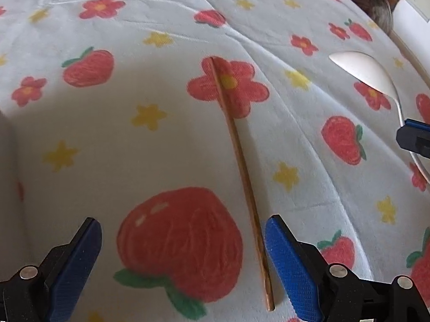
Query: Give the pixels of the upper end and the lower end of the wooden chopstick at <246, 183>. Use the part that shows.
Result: <210, 58> and <272, 310>
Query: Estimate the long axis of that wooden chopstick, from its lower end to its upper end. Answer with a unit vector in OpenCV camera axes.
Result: x=-0.20, y=-0.91, z=0.37
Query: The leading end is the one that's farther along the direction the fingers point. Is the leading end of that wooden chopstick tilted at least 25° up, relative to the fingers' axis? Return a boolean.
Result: True
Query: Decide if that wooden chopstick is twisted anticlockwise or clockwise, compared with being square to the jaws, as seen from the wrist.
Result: Anticlockwise.
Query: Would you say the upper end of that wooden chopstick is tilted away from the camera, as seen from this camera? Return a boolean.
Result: True
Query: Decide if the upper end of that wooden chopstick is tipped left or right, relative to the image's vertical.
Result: Left.
